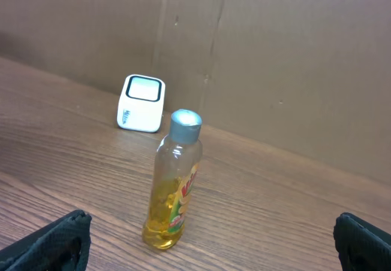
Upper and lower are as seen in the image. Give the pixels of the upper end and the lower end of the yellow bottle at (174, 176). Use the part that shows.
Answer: (188, 110) and (159, 248)
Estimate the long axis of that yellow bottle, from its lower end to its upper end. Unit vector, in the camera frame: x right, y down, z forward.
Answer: (0.21, -0.91, -0.35)
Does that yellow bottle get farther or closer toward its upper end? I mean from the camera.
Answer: Closer.
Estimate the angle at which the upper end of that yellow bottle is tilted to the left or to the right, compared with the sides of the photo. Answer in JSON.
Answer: {"direction": "right", "degrees": 12}
